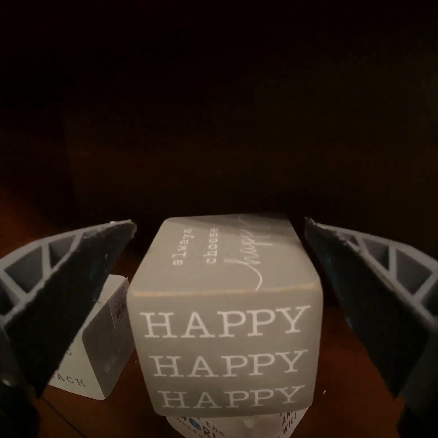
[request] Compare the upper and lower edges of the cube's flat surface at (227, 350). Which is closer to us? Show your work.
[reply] Normal (right, down, forward): [-0.03, 0.37, -0.93]
Result: upper
